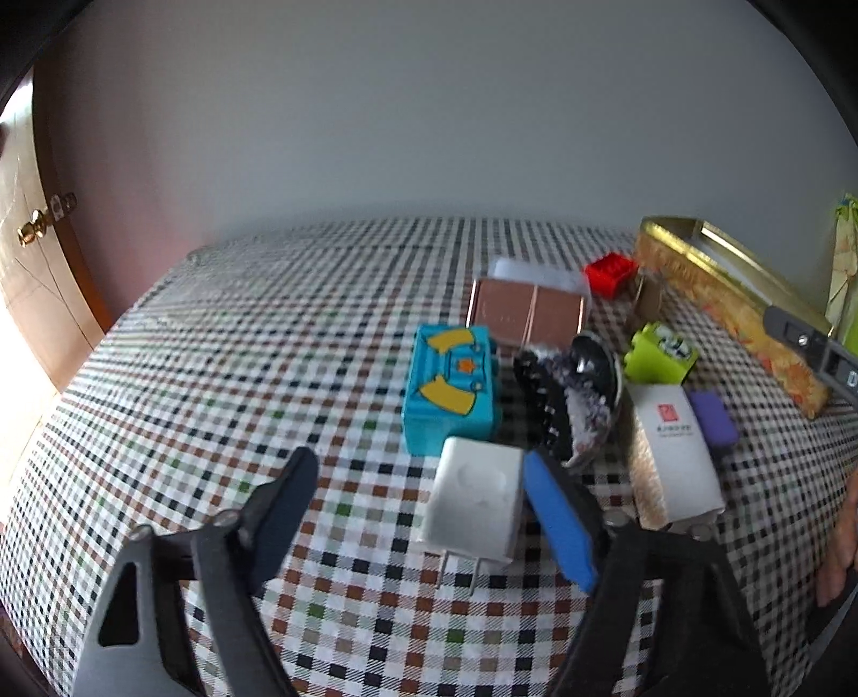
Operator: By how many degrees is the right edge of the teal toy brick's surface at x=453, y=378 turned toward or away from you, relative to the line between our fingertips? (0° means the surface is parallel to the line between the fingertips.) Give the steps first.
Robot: Normal (right, down, forward): (-0.02, -0.75, -0.66)
Line between the fingertips: (1.00, 0.01, 0.03)
Result: Toward me by 3°.
